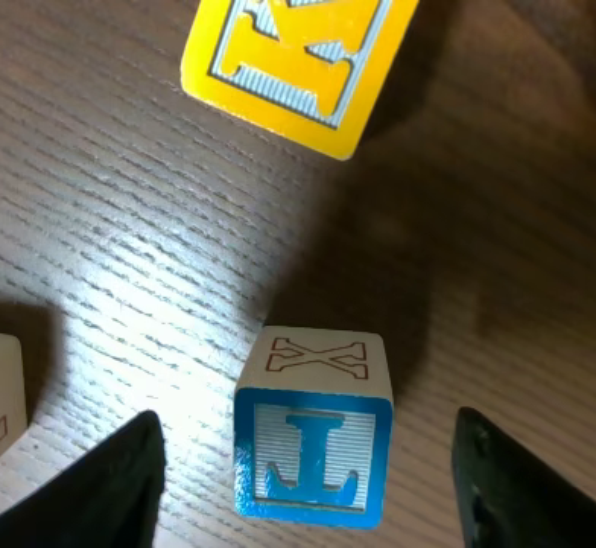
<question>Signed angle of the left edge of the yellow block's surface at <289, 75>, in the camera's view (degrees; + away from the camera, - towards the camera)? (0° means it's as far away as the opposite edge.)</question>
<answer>5</answer>
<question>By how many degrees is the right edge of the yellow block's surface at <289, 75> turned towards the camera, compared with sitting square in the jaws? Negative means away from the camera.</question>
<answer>4</answer>
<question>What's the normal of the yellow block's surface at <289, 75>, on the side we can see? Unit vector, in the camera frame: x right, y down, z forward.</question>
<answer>[-0.08, 0.29, -0.95]</answer>
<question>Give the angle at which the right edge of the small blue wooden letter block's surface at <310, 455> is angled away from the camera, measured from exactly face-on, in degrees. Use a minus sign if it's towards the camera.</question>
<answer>-4</answer>
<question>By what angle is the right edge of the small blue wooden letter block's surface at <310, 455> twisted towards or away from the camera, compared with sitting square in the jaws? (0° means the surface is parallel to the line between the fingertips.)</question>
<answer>4° towards</answer>
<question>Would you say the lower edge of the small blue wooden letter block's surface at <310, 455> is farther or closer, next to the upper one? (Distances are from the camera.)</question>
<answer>farther</answer>
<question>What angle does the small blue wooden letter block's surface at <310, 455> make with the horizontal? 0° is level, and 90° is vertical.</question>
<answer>1°</answer>
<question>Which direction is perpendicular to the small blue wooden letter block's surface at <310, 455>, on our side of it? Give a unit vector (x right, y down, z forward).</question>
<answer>[-0.07, 0.29, -0.95]</answer>
